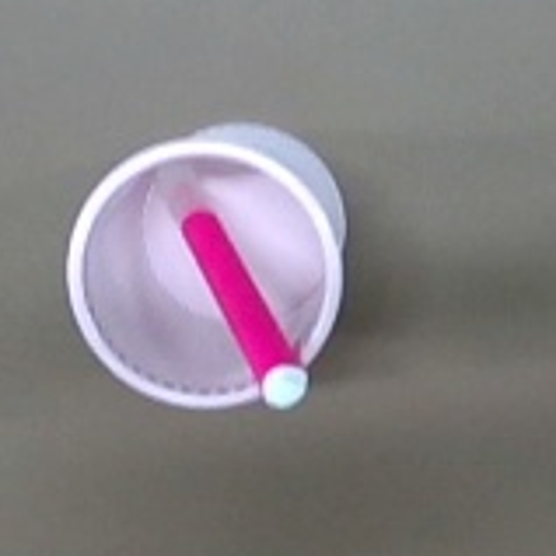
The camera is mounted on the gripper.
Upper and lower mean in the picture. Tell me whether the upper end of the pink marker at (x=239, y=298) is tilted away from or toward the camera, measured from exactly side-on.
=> Away.
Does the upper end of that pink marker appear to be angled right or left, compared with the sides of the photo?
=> Left.
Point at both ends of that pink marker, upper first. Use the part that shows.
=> (x=182, y=192) and (x=295, y=405)
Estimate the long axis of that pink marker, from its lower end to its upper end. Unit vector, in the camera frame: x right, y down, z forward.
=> (-0.34, -0.59, 0.73)
